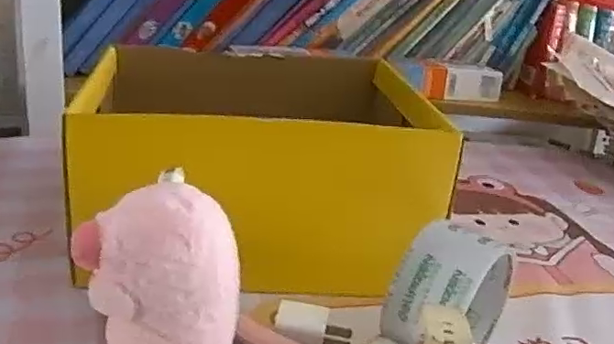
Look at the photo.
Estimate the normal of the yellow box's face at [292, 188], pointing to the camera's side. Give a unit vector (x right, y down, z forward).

[0.13, 0.38, -0.92]

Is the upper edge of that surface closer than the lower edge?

Yes.

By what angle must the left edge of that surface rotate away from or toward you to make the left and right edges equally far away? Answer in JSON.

{"turn": "away", "degrees": 7}

